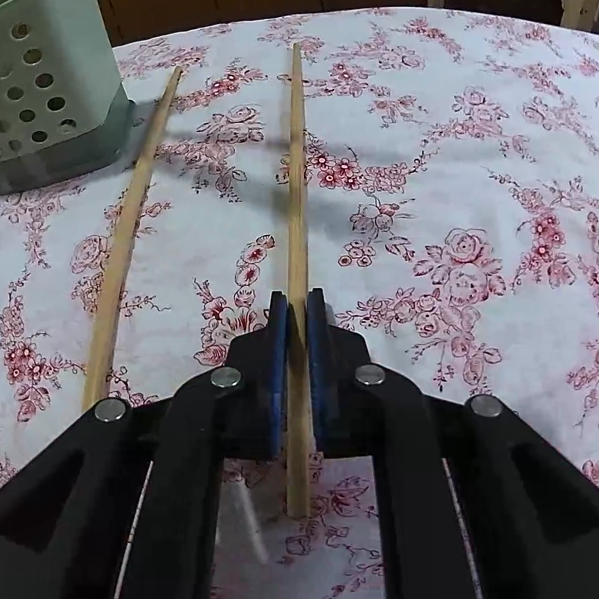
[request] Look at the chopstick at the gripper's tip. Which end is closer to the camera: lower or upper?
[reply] the lower end
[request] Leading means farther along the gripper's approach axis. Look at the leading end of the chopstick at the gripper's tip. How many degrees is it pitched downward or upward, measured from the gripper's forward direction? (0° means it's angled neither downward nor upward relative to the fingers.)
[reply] upward by 35°
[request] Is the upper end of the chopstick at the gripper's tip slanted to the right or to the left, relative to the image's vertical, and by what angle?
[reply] 0°
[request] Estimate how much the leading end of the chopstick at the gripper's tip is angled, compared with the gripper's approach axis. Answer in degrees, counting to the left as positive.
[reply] 0
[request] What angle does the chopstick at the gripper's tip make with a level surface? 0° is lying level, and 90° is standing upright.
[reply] 1°
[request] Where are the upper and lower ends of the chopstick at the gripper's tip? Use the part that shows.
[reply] column 296, row 42 and column 298, row 518
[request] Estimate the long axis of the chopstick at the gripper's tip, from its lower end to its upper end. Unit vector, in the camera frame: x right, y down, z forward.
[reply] (-0.01, -0.90, 0.44)
